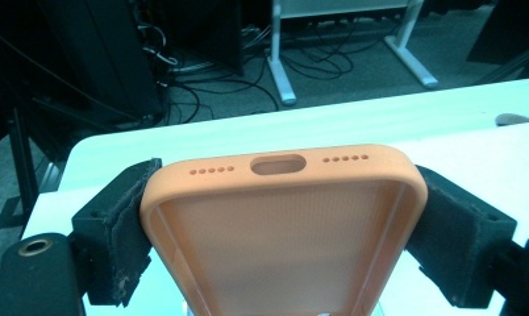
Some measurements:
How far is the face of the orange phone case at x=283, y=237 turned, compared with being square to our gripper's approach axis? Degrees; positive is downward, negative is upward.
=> 22
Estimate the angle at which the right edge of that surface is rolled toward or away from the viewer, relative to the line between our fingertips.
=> away from the viewer by 1 deg
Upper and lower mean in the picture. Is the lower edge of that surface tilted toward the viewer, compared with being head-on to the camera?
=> no
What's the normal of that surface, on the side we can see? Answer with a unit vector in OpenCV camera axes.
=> (0.05, 0.64, -0.77)
